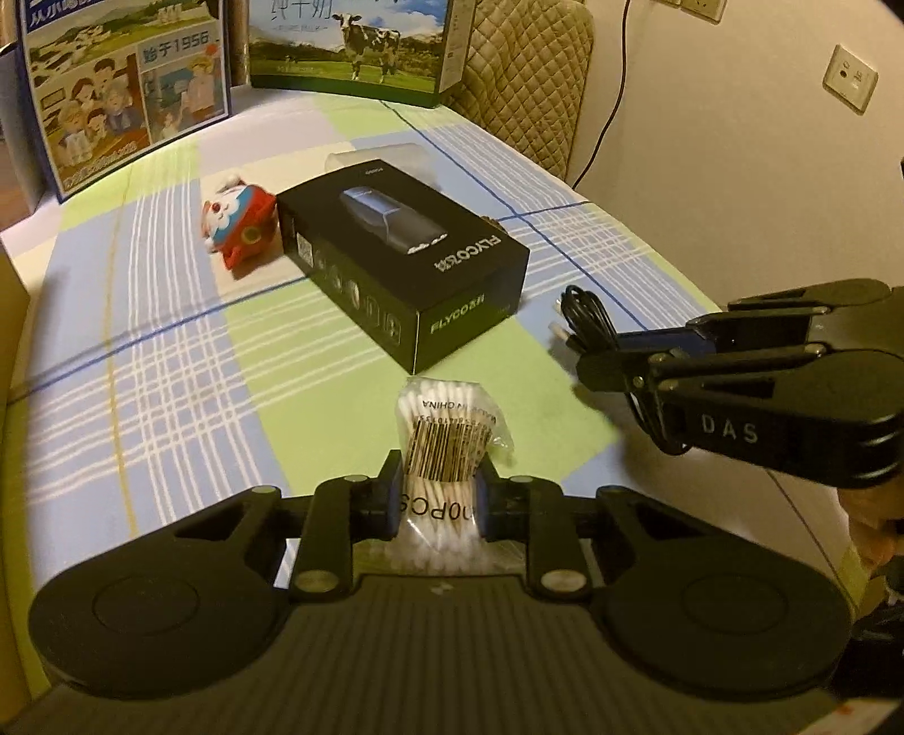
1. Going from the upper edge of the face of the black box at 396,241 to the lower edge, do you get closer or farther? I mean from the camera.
closer
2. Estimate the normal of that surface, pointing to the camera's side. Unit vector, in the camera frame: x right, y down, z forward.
x=0.14, y=-0.59, z=-0.80
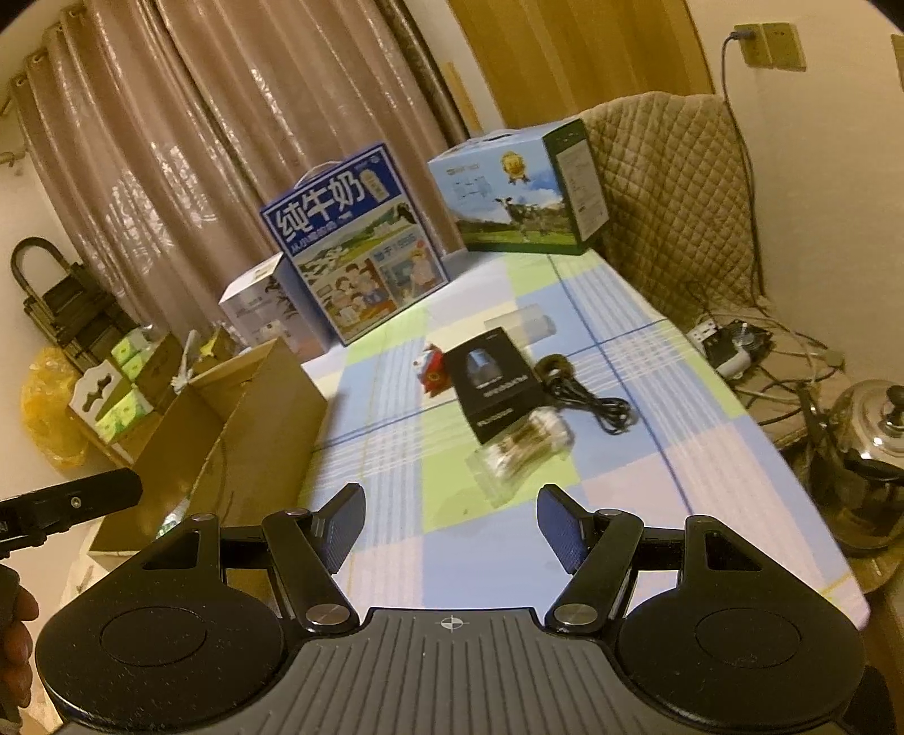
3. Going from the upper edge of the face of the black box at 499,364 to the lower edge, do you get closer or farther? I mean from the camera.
closer
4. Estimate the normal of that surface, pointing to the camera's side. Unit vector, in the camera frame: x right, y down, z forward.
x=-0.40, y=-0.74, z=-0.55
